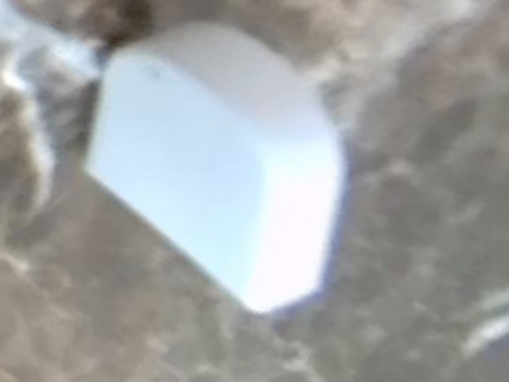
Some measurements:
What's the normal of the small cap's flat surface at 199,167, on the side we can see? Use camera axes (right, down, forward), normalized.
x=-0.68, y=0.43, z=-0.60
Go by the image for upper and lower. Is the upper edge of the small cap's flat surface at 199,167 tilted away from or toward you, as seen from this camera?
toward
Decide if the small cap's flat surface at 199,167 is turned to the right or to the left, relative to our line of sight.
left
